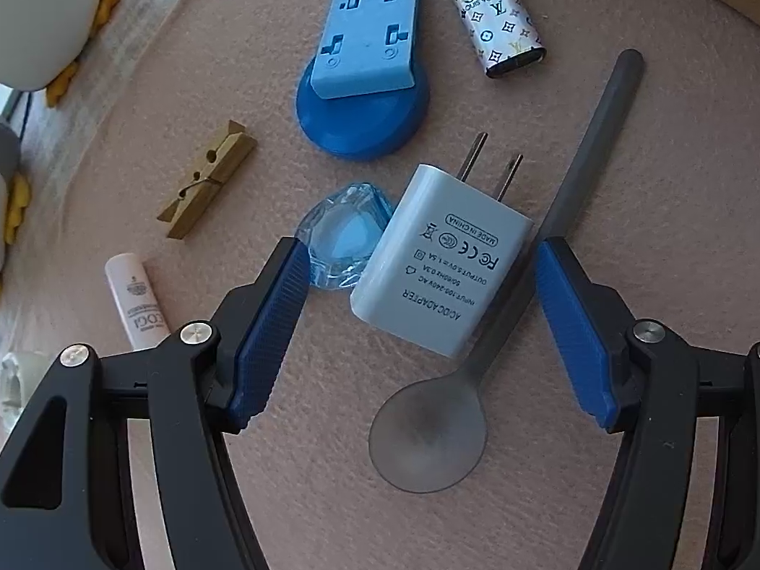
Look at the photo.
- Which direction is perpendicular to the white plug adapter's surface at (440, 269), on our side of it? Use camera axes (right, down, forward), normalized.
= x=0.09, y=0.29, z=-0.95
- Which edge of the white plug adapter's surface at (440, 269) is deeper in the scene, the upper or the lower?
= Lower
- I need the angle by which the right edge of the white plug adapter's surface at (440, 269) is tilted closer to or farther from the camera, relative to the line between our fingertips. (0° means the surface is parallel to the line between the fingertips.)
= Farther by 10 degrees
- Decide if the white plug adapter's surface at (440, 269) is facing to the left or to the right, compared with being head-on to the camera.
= Right
